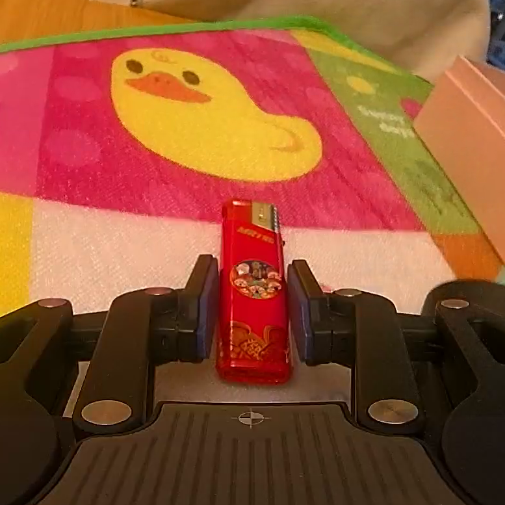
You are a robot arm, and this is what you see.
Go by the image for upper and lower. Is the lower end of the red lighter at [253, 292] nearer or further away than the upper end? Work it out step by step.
Ends: lower [257, 384]; upper [250, 199]
Axis, upper to lower (right, down, forward): (0.03, 0.77, -0.64)
Result: nearer

